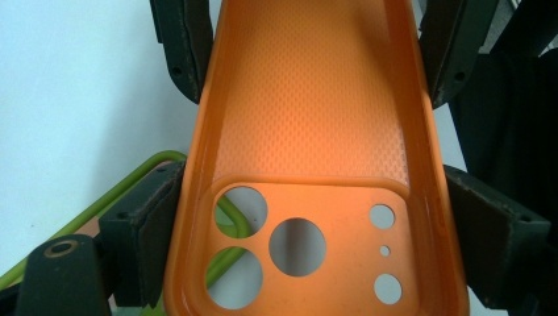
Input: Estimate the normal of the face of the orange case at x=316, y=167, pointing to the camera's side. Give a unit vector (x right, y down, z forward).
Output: x=-0.04, y=-0.40, z=-0.92
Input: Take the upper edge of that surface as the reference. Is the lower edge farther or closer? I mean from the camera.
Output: closer
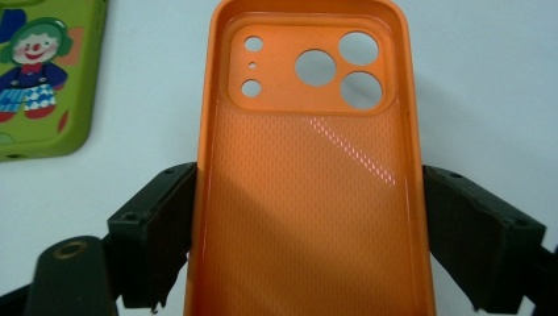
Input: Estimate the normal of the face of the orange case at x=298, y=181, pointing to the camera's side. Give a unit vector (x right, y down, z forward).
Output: x=0.01, y=-0.26, z=-0.96
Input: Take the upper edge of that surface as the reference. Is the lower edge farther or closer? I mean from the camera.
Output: closer
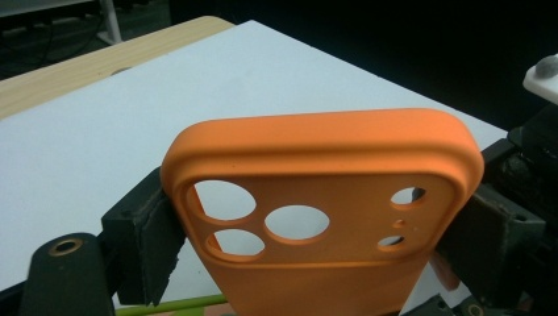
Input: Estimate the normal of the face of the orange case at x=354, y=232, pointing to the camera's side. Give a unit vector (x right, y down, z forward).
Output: x=-0.04, y=0.67, z=-0.75
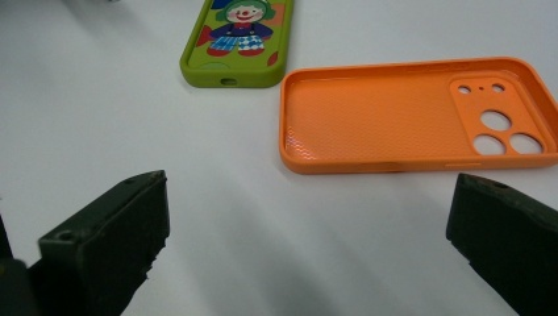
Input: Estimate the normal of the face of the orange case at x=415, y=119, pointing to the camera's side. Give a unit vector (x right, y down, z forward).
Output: x=-0.09, y=-0.50, z=-0.86
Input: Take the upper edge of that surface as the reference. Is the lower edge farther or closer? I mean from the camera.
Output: closer
